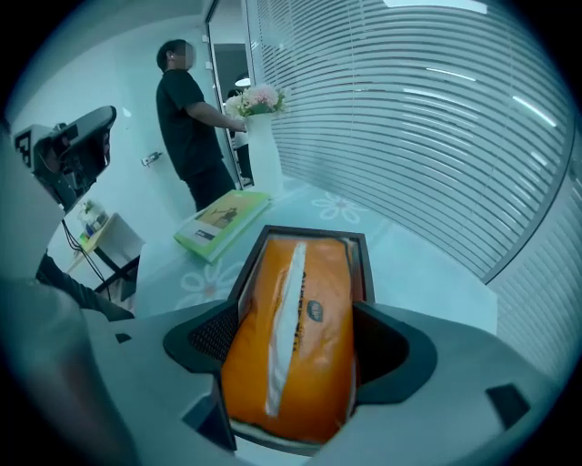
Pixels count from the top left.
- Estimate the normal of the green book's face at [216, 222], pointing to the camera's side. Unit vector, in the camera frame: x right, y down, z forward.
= [-0.09, -0.69, -0.72]
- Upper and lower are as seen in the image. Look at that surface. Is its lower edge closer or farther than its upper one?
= closer
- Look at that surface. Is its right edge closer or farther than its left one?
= closer
